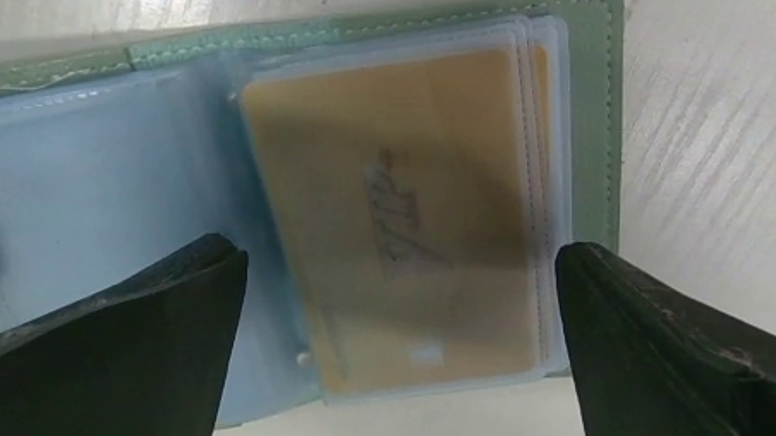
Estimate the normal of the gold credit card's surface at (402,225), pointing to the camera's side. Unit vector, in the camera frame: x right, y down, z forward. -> (0.02, 0.52, -0.86)
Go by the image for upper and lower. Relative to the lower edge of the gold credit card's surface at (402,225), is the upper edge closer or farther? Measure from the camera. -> closer
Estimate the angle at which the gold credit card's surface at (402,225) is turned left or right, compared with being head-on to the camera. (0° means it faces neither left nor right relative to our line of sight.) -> right by 3°
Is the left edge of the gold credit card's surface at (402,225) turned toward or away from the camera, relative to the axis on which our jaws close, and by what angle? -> toward by 3°
